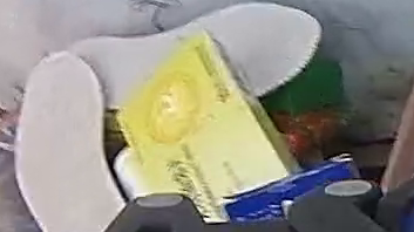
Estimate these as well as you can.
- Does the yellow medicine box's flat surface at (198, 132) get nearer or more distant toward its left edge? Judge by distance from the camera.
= more distant
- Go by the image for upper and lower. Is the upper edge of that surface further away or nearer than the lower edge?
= further away
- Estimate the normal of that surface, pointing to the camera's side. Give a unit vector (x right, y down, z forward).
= [-0.61, -0.35, -0.71]
